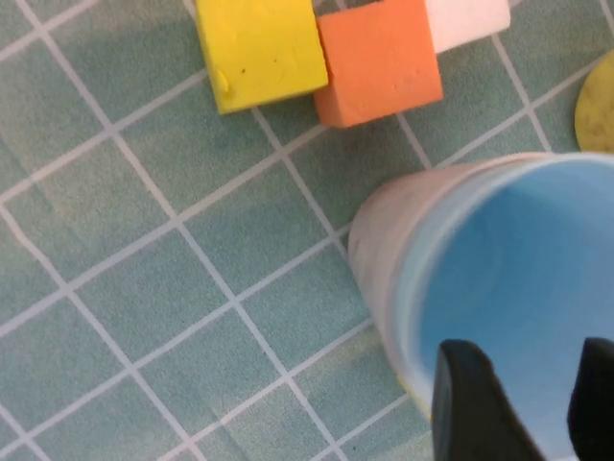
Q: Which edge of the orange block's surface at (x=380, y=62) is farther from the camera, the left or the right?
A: right
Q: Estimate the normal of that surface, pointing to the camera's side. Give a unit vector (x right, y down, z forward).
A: x=0.10, y=0.14, z=-0.99
